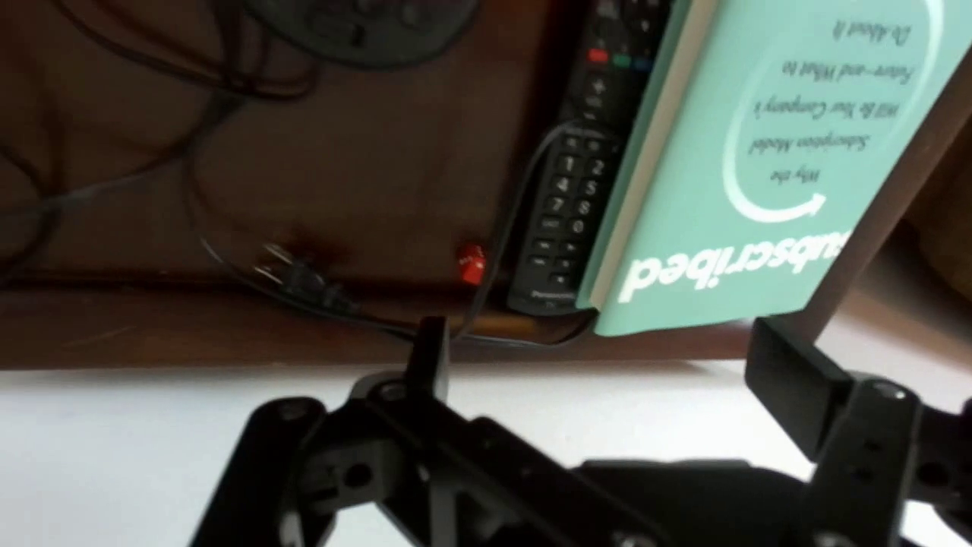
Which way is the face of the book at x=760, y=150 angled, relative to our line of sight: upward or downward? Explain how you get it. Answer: Normal (right, down, forward): x=0.33, y=0.57, z=-0.75
Result: down
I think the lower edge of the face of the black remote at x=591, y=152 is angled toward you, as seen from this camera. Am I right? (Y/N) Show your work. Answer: Normal (right, down, forward): x=0.17, y=0.58, z=-0.80
Result: N
